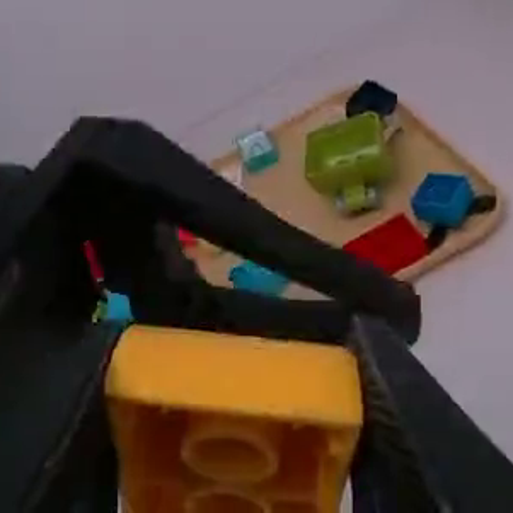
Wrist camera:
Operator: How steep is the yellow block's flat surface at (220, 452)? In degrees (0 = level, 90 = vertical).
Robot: 89 deg
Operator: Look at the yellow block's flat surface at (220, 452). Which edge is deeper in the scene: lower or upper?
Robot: The lower edge
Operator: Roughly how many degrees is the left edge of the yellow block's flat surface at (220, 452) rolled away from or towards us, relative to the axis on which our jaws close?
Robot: 3 deg away from us
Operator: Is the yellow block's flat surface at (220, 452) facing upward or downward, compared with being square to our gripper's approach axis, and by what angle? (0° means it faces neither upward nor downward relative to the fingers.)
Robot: 5 deg downward
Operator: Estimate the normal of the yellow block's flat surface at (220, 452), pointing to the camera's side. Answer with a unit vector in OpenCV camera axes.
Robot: x=-0.04, y=0.69, z=-0.73
